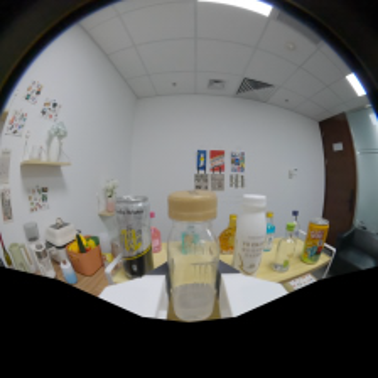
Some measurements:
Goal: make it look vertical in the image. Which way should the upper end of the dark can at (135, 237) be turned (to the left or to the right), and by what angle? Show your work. Ends: upper (131, 196); lower (141, 276)
Result: turn it 7 degrees right
